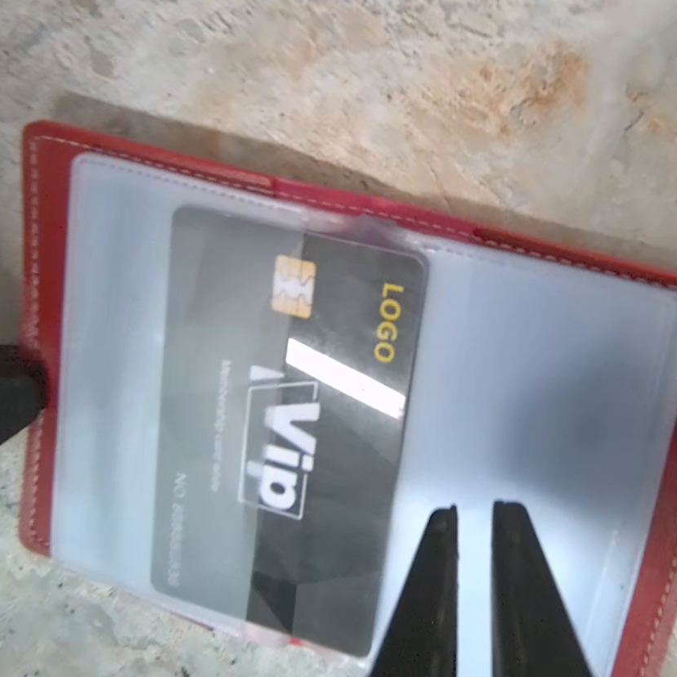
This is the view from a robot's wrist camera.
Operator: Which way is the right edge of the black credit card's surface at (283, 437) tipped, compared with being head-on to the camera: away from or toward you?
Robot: Toward me
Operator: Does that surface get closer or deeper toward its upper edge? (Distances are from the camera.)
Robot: Closer
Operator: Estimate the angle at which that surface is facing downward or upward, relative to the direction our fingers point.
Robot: 19 degrees upward
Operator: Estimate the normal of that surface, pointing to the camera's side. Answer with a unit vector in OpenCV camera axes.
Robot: [-0.37, 0.30, -0.88]
